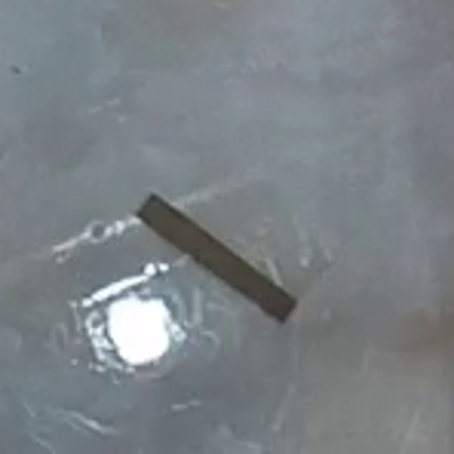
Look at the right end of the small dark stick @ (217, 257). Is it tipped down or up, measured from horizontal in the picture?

Down

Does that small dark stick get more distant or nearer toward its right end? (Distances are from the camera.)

Nearer

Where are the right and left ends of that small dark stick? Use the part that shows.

(291, 311) and (143, 203)

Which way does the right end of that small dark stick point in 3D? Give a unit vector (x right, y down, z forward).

(0.80, 0.58, -0.17)

